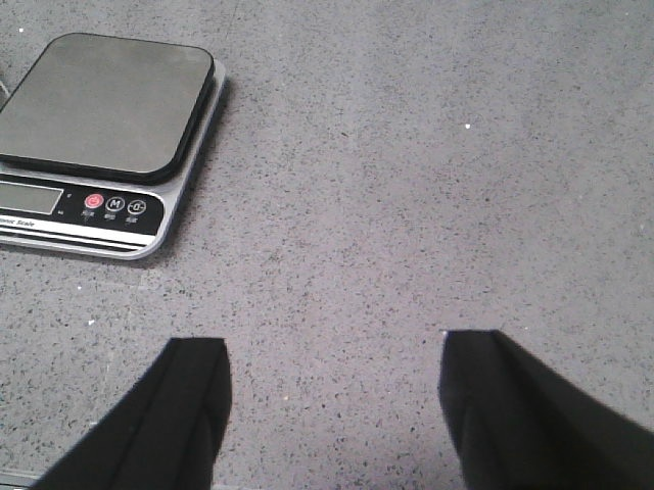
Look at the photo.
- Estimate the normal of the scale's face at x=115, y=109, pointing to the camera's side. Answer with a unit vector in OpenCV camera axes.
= [0.05, -0.54, -0.84]
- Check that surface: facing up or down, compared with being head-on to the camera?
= up
